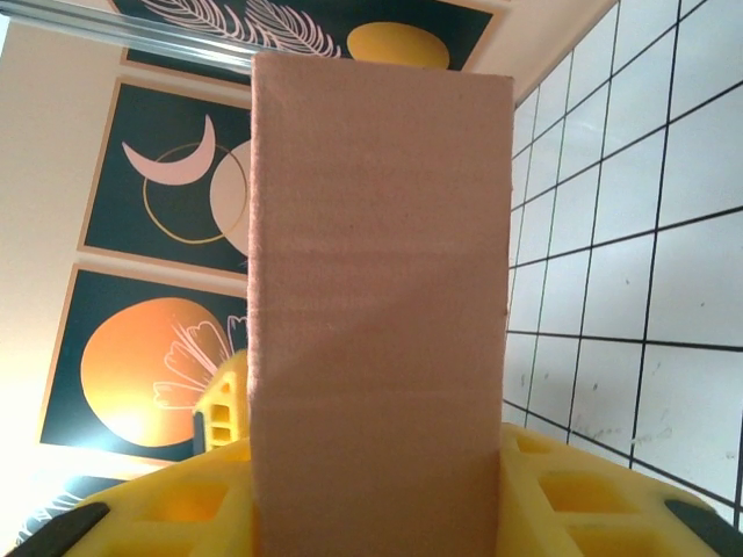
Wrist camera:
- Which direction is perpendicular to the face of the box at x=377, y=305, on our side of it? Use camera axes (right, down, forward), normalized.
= [0.16, 0.00, -0.99]
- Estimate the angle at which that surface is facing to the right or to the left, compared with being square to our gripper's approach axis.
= Right by 11°.
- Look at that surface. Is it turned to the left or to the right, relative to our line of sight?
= Right.
